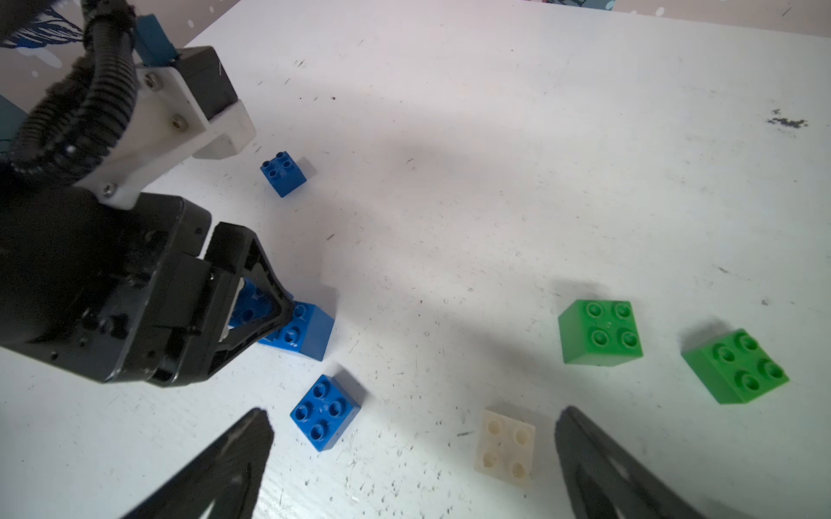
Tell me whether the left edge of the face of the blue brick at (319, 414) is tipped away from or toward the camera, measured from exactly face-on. away from the camera
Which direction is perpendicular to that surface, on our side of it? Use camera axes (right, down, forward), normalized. (-0.10, -0.45, -0.89)
